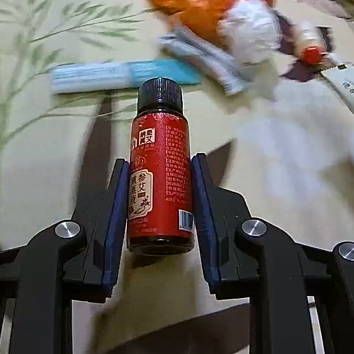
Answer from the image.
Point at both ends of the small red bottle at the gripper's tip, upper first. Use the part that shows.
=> [157, 78] and [161, 255]
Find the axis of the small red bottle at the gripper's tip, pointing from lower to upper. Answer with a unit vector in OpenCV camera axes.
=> [-0.05, -0.92, 0.39]
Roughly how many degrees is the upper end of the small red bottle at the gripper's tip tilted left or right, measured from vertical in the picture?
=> Left by 1 degree.
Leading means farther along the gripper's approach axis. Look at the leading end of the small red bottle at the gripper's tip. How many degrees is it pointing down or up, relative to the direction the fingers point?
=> Up by 36 degrees.
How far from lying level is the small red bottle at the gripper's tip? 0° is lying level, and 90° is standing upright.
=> 5 degrees.
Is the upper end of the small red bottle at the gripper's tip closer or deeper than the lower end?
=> Deeper.
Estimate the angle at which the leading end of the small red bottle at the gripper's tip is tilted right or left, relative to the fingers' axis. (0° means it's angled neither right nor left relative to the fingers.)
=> Left by 1 degree.
